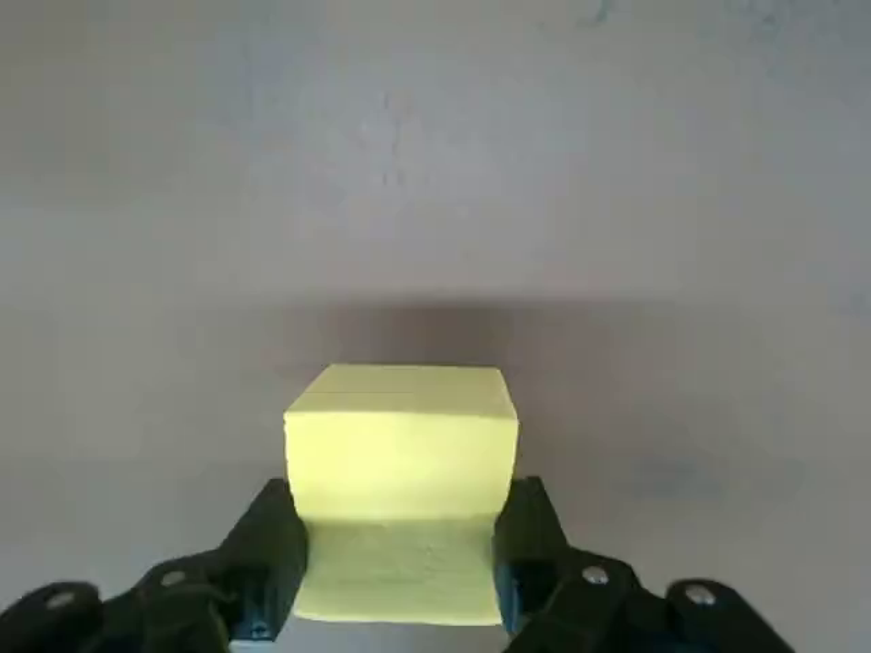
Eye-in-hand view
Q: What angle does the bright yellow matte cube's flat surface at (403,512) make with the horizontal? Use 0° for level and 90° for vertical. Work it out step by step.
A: Normal (right, down, forward): (-0.03, 0.12, -0.99)
Up: (-0.02, 0.16, -0.99)
Result: 2 degrees
